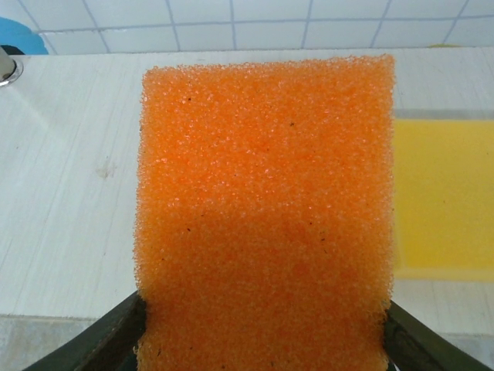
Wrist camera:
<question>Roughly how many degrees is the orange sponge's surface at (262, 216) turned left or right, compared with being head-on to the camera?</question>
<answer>Left by 7 degrees</answer>
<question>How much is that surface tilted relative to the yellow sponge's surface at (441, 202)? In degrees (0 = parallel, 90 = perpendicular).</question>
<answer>15 degrees</answer>
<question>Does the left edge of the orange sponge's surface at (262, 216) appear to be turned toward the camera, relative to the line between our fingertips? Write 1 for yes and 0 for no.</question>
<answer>0</answer>
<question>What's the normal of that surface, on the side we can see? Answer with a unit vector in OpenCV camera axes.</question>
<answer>(-0.18, -0.12, -0.98)</answer>
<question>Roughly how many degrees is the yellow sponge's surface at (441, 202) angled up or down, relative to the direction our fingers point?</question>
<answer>Up by 45 degrees</answer>
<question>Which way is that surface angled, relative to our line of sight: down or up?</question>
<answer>Up</answer>
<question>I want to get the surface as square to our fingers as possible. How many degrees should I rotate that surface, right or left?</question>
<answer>Turn it right by 1 degree</answer>
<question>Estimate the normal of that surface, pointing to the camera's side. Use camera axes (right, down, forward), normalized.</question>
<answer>(-0.04, -0.34, -0.94)</answer>
